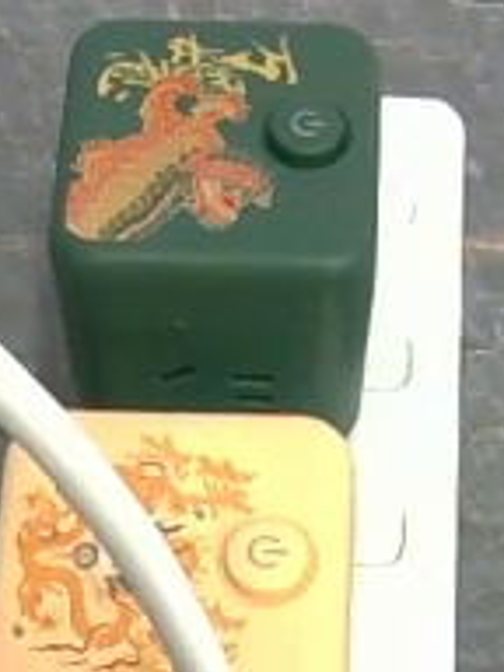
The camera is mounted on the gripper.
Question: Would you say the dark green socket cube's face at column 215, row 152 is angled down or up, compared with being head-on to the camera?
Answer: Up

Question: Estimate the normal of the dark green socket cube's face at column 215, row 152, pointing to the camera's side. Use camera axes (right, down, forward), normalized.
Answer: [0.04, -0.56, -0.83]

